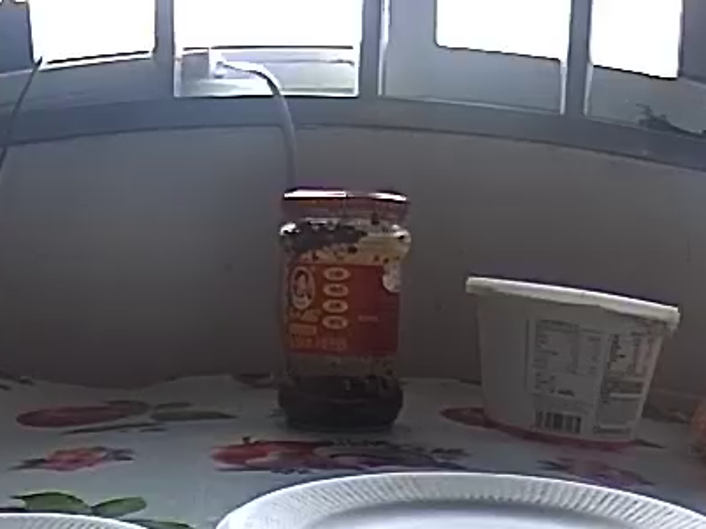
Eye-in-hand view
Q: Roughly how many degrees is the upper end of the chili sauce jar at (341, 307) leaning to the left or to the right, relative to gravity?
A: 0 degrees
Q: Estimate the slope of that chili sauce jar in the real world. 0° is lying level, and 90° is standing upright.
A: 90 degrees
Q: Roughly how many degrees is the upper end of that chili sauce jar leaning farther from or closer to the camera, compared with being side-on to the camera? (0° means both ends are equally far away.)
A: 4 degrees closer
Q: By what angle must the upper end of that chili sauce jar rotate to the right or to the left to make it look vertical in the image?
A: turn it 1 degree left
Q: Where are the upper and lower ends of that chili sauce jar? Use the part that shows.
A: (344, 186) and (338, 431)
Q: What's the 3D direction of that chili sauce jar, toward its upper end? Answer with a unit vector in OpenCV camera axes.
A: x=0.03, y=-1.00, z=-0.03
